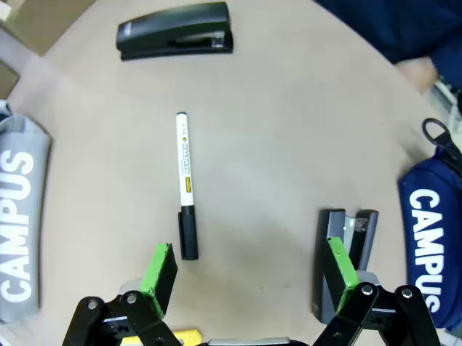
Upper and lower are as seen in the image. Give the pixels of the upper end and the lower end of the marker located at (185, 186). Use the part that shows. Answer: (182, 112) and (190, 260)
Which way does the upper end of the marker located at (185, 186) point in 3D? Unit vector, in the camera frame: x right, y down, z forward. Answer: (-0.08, -0.98, 0.17)
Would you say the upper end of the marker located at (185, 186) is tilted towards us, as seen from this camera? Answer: no
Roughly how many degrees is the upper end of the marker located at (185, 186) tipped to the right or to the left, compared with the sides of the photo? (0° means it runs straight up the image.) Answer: 3 deg left
